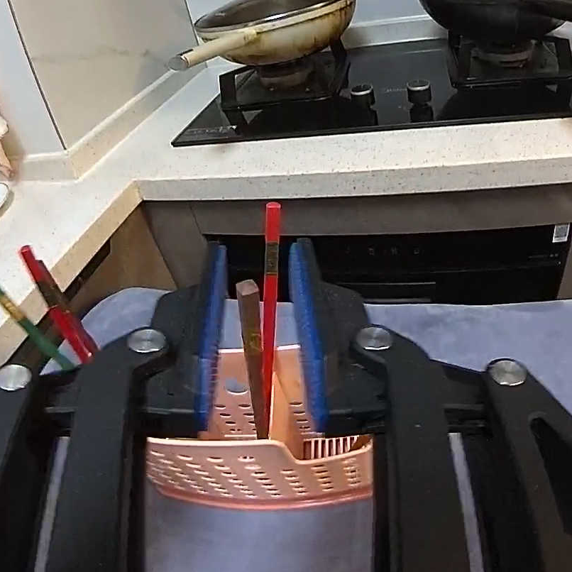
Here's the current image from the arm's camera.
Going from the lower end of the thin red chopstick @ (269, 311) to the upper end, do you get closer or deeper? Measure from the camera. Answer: closer
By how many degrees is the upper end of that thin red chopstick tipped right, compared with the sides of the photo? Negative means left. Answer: 2
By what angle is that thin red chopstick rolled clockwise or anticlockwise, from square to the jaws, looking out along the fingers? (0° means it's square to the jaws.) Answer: clockwise by 1°
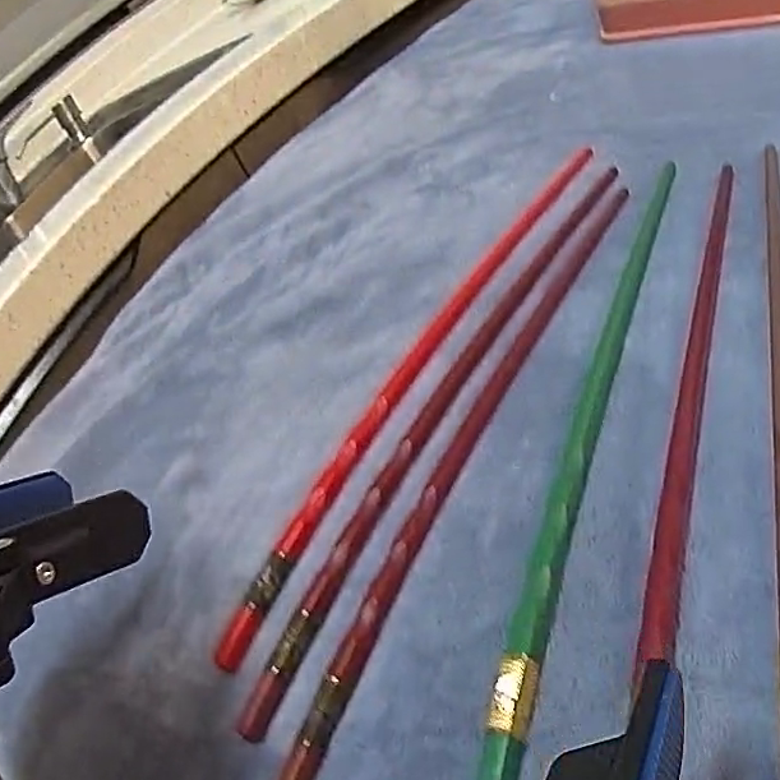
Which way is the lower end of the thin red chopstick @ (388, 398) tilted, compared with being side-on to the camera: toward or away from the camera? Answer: toward
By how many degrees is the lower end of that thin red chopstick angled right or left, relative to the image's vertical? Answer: left by 35°
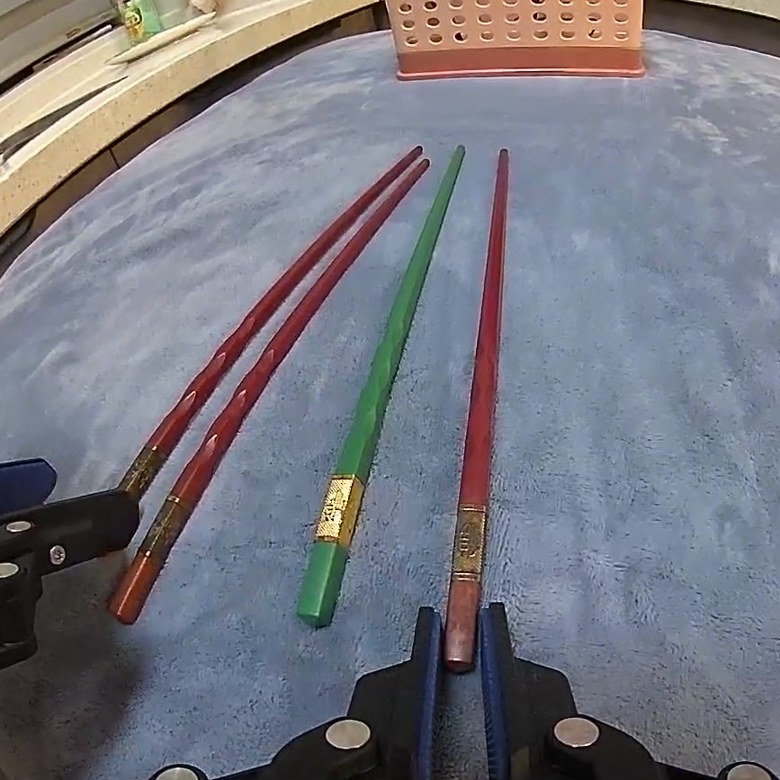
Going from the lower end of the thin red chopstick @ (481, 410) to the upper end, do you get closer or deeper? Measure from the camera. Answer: deeper
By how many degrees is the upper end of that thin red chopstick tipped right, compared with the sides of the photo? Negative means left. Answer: 5
